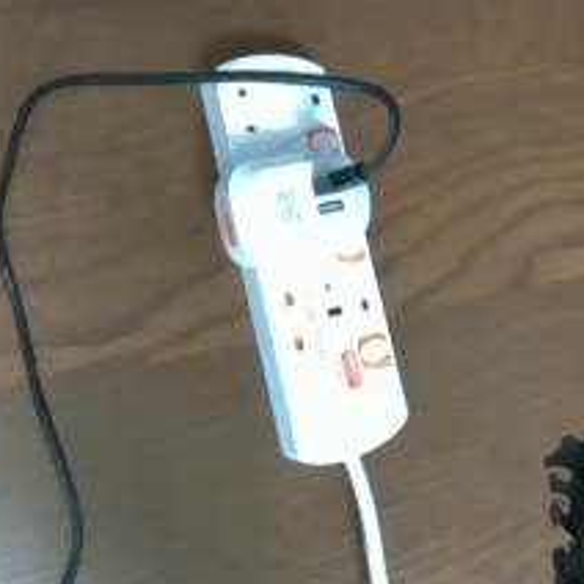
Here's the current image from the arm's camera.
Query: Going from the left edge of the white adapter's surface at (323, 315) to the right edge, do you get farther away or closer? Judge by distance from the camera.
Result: farther away
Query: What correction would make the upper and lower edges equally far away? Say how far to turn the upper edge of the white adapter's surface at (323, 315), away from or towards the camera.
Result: turn it towards the camera by 2°
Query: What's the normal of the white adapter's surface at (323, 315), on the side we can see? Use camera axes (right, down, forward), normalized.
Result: [0.41, -0.06, -0.91]
